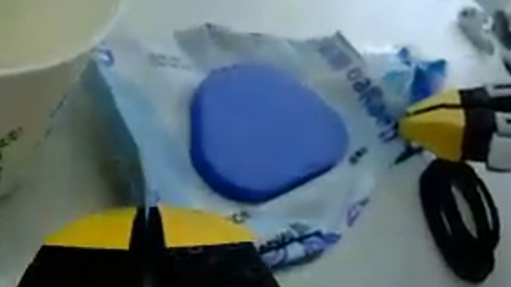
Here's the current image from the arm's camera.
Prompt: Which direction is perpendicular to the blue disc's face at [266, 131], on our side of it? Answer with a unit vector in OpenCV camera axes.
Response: [0.56, -0.49, -0.67]

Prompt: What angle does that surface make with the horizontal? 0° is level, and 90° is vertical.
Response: 2°

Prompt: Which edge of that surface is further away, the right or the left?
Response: The right edge

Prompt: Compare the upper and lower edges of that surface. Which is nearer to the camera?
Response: The lower edge

